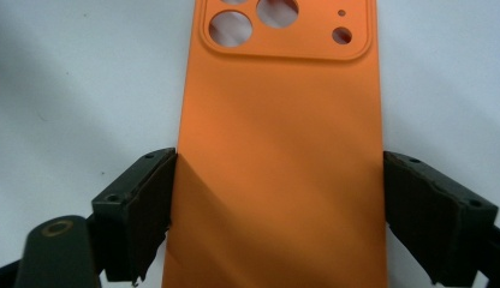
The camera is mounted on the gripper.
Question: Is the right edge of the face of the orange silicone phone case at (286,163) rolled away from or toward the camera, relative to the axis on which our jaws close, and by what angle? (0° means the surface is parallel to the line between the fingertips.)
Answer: 1° toward

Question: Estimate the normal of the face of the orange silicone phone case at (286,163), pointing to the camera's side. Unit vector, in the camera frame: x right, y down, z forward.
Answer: (-0.02, -0.18, -0.98)

